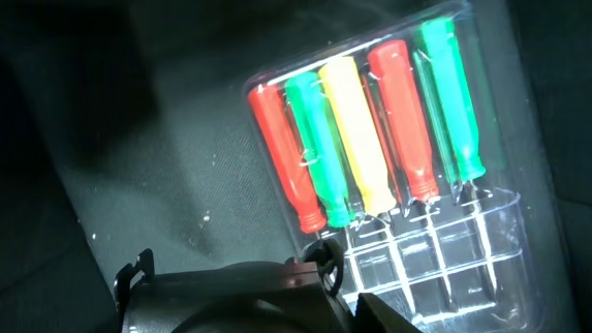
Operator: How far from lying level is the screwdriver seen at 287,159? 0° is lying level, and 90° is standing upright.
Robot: 0 degrees
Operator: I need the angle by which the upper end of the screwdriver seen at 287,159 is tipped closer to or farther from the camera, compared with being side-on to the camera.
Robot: 6 degrees closer
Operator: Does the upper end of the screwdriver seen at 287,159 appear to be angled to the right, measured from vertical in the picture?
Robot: no
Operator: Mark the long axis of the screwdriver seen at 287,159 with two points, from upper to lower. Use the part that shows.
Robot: 258,85 and 316,231
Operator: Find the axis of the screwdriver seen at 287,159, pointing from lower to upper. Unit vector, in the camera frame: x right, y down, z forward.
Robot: x=-0.36, y=-0.92, z=-0.13
